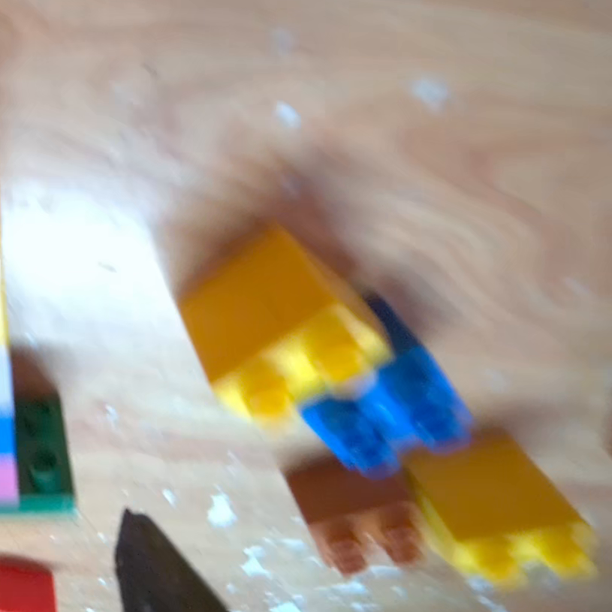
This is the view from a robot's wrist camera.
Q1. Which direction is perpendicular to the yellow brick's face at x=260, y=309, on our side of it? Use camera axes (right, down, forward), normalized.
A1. (-0.46, -0.41, -0.79)

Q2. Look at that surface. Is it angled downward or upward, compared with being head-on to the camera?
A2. upward

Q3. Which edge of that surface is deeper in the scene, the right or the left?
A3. the left edge

